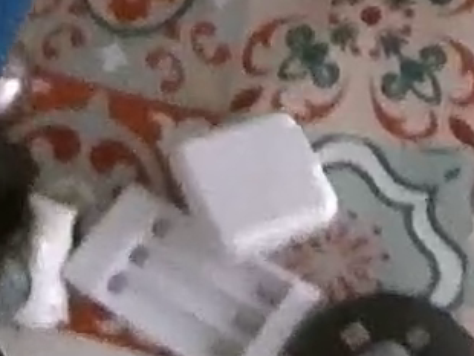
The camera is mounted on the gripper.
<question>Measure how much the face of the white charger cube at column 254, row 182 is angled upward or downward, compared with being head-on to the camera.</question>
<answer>up by 17°</answer>
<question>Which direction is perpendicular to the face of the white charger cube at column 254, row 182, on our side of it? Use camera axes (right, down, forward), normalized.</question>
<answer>[0.04, -0.29, -0.96]</answer>
